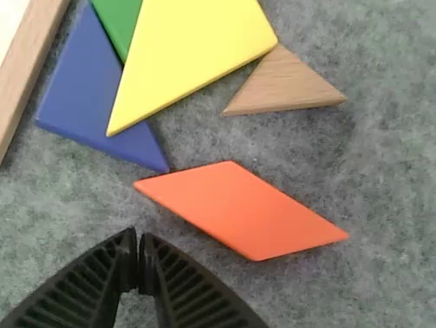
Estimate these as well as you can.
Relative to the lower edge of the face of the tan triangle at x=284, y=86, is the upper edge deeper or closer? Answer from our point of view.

deeper

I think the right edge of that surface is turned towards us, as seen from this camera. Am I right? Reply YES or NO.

NO

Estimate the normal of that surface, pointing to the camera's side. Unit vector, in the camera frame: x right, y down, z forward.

x=0.26, y=-0.12, z=-0.96

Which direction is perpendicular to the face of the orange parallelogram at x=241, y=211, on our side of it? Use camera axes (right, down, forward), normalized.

x=0.22, y=-0.12, z=-0.97

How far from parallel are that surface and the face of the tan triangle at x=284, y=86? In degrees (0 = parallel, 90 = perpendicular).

3 deg

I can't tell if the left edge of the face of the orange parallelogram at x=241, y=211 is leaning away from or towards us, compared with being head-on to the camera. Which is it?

towards

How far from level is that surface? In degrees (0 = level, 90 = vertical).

2 deg

